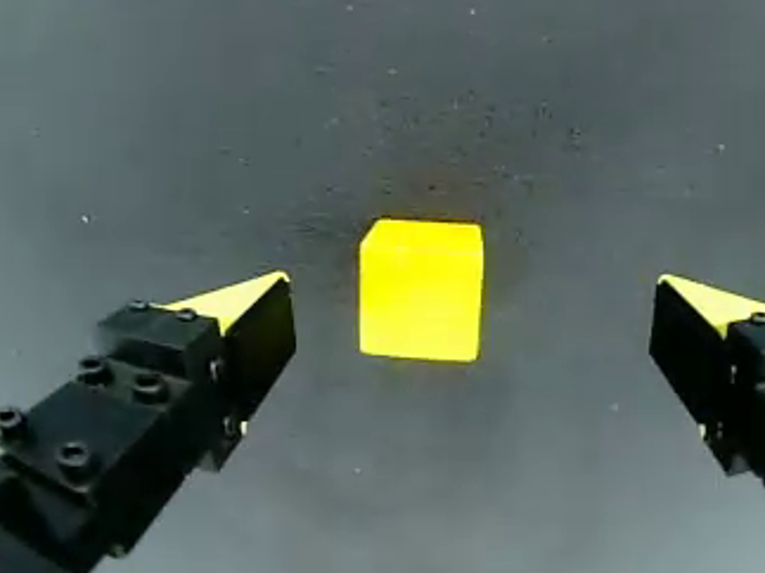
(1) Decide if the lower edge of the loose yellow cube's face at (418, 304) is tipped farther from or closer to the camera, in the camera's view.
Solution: farther from the camera
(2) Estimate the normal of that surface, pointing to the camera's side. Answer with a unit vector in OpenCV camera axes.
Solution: [-0.11, 0.27, -0.96]
